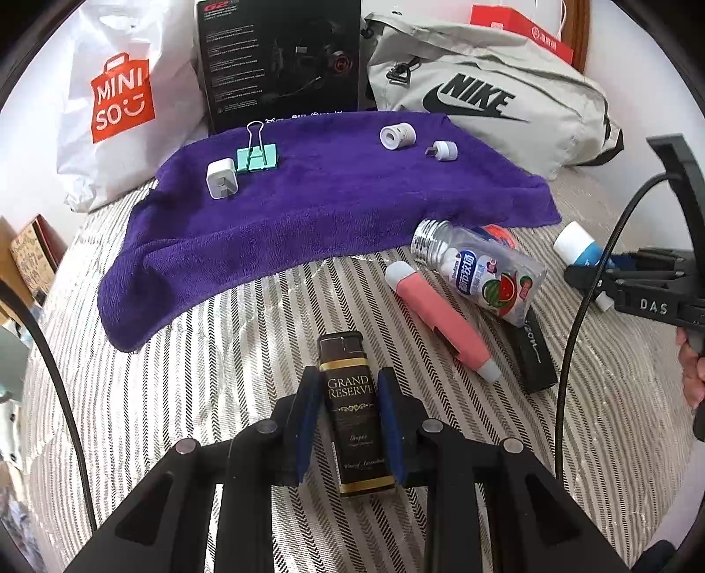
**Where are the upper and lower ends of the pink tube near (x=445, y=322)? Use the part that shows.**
(x=390, y=265) and (x=498, y=382)

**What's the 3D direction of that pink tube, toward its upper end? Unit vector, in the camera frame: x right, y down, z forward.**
x=-0.56, y=-0.65, z=0.51

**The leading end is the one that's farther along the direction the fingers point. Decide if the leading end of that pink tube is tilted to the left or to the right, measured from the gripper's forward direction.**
left

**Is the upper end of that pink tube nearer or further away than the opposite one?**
further away

